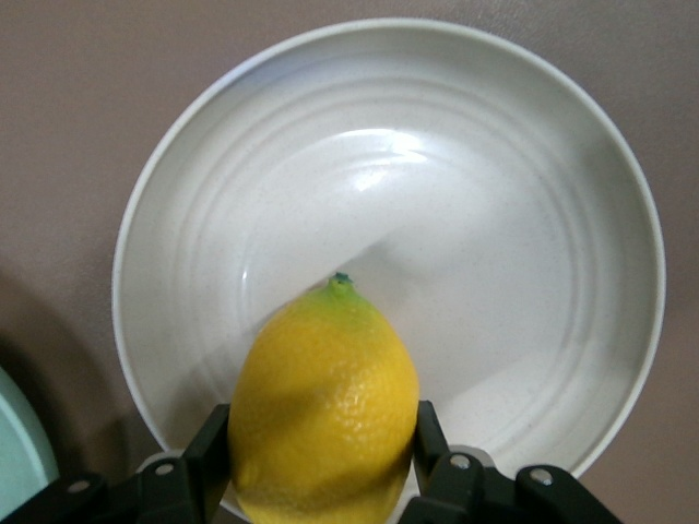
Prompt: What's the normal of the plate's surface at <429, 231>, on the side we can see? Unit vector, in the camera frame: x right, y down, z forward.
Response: [0.05, 0.14, -0.99]

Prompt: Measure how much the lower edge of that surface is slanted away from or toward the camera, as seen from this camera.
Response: 4° away

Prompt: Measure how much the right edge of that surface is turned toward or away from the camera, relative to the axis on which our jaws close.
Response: 2° away

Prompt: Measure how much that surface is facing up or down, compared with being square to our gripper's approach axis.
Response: 2° down

